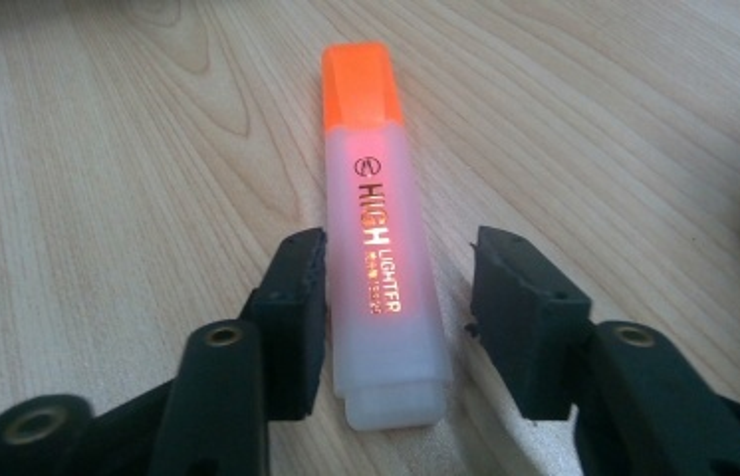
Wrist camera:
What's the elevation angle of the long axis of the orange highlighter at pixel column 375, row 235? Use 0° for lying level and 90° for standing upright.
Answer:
1°.
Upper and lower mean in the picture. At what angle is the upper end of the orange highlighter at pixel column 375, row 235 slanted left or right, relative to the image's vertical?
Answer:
7° left.
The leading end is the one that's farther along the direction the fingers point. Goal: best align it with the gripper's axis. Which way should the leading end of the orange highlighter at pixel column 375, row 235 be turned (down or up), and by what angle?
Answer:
Turn it 41° down.
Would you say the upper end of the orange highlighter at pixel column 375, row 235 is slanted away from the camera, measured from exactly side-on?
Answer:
Yes.
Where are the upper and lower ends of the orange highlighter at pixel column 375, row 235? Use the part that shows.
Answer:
column 350, row 44 and column 400, row 427
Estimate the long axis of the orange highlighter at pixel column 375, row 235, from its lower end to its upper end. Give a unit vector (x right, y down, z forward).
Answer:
(-0.10, -0.86, 0.51)
